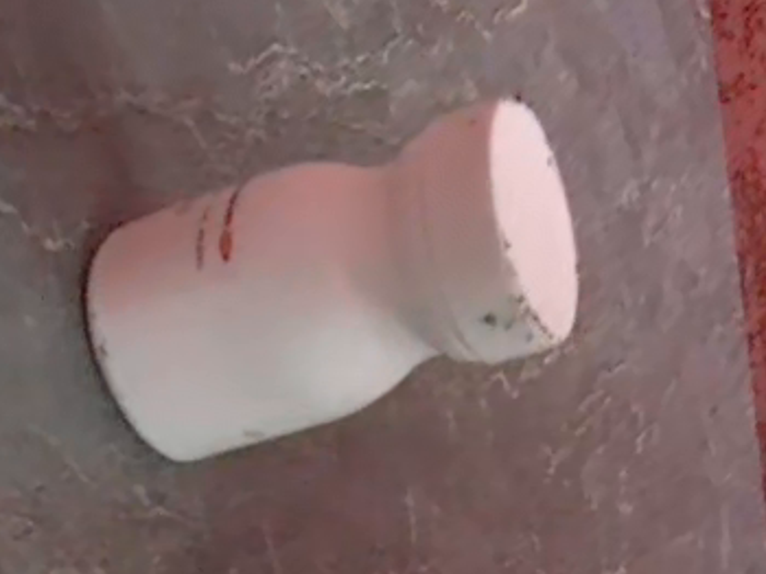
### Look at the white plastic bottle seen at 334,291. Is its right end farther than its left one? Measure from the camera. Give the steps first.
Ends: right 569,208; left 102,373
Axis, left to right (right, down, forward): x=0.88, y=-0.27, z=-0.40
Result: No.

